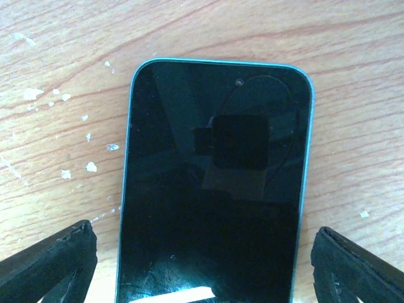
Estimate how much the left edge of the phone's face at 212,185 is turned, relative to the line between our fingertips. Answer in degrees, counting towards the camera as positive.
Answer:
-3
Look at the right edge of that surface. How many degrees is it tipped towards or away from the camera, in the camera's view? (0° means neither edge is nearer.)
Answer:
2° towards
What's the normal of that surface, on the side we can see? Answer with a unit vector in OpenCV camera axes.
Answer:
x=-0.07, y=0.02, z=-1.00
